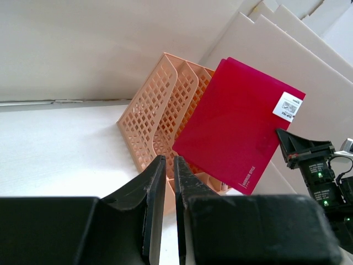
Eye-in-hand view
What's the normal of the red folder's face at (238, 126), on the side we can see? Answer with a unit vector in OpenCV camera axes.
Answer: [-0.25, -0.12, -0.96]
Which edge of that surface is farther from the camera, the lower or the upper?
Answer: Upper
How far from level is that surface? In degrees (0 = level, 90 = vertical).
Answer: 63°
